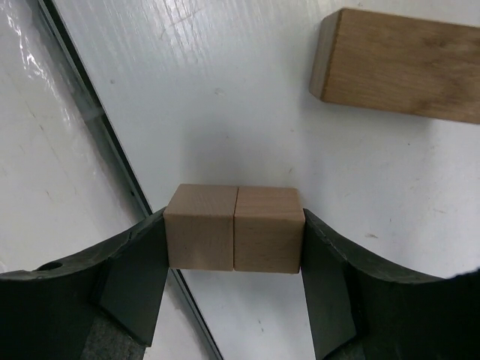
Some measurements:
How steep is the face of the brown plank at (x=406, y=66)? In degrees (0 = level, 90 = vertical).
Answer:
2 deg
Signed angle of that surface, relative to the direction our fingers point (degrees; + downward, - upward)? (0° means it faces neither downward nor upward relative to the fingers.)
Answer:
-28
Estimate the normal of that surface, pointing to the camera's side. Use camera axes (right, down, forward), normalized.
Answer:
[-0.07, 0.38, -0.92]
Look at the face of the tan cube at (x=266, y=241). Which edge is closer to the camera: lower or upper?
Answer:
upper
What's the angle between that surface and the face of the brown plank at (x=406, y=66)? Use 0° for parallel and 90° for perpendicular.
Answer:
0 deg
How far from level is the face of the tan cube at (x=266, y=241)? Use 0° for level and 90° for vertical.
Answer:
2 deg
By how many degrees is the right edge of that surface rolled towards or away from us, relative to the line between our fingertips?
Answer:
3 deg towards
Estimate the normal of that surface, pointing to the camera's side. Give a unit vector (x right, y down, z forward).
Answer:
[-0.07, 0.39, -0.92]
